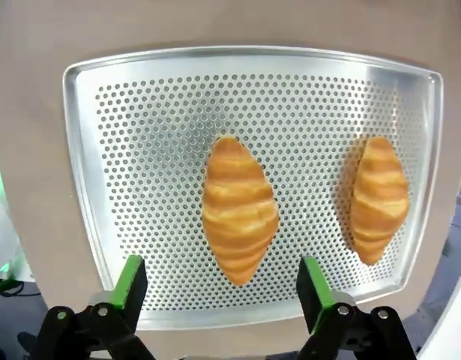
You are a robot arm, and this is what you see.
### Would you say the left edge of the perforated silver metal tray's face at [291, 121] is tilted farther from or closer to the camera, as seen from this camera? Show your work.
Normal (right, down, forward): x=0.10, y=0.30, z=-0.95
Result: Closer.

